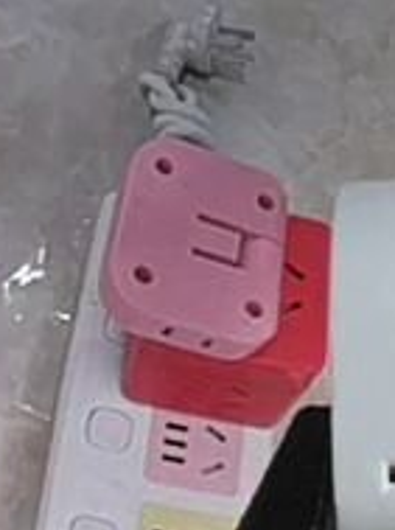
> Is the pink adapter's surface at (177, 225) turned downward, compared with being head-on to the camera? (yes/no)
No.
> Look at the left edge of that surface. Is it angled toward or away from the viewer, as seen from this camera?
Toward.
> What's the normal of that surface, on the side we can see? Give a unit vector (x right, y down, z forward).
[0.35, -0.41, -0.84]
